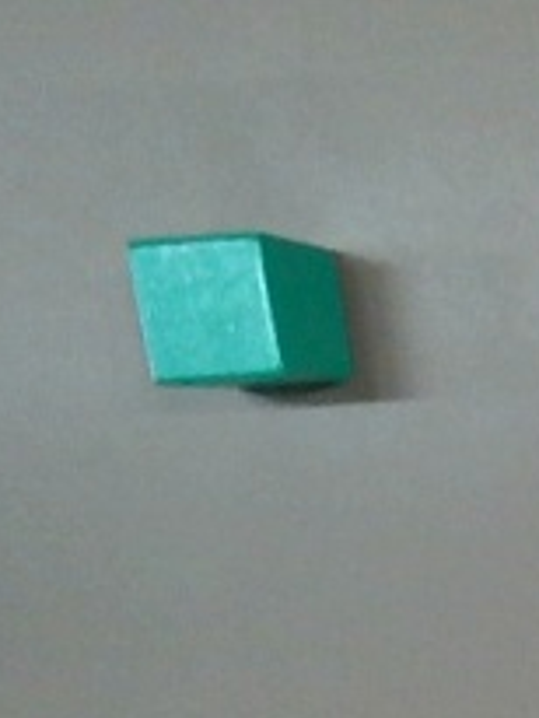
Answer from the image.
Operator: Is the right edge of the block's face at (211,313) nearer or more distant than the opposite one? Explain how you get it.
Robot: Normal (right, down, forward): [-0.49, -0.09, -0.87]
Result: nearer
